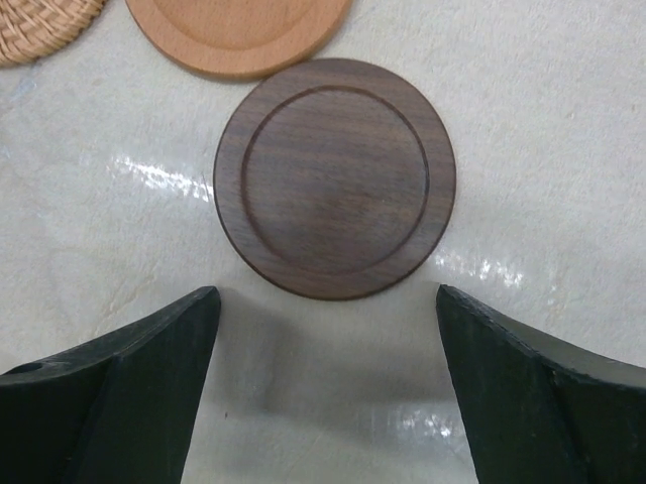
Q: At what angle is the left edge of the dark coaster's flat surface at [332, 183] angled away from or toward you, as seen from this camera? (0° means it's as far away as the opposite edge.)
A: 1 deg away from me
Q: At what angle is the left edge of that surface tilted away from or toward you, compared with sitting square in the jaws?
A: 1 deg away from me
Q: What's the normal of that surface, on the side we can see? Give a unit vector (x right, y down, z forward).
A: (-0.03, -0.01, -1.00)
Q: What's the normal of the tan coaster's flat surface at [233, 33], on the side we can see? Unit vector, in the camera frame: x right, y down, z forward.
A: (-0.04, -0.02, -1.00)
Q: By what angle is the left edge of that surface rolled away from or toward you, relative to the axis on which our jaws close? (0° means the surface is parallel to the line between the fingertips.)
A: 1 deg away from me
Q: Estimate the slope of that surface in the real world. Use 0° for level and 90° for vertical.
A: 1 deg
